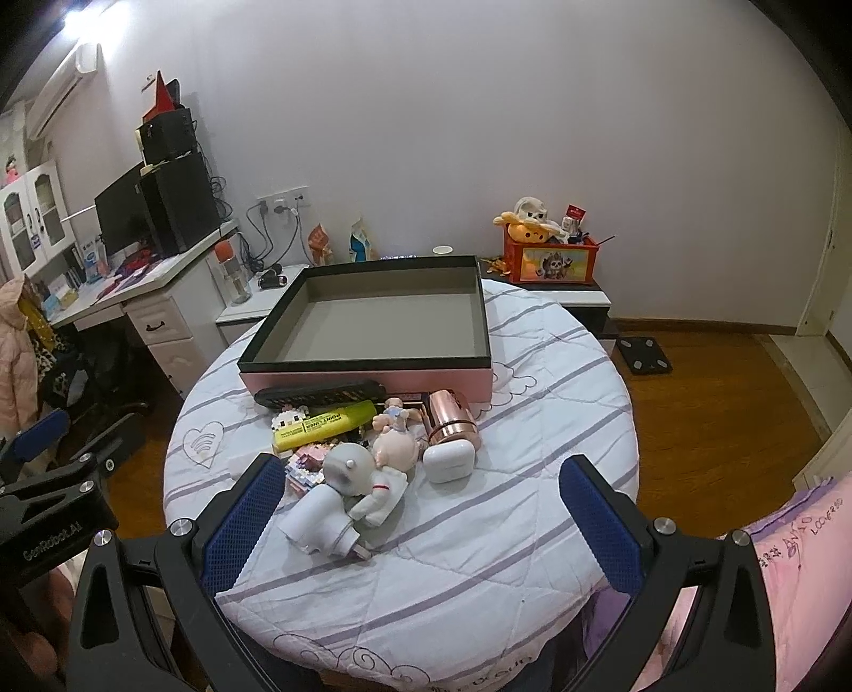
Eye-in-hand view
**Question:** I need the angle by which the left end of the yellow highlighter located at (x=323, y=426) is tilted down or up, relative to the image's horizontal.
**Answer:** Down by 18°.

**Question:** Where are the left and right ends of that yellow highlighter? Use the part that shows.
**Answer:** (x=271, y=442) and (x=375, y=409)

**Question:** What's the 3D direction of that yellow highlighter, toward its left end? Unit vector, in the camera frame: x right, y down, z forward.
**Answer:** x=-0.90, y=0.27, z=-0.33

